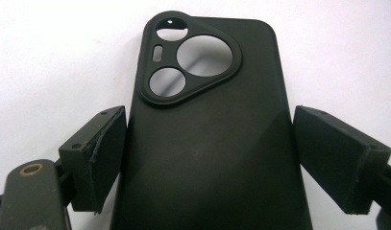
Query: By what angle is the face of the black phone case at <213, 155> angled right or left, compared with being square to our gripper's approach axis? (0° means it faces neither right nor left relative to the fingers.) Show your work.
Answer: Normal (right, down, forward): (0.02, -0.36, -0.93)
Fingers: (-0.04, -0.32, 0.95)
Result: 1° left.
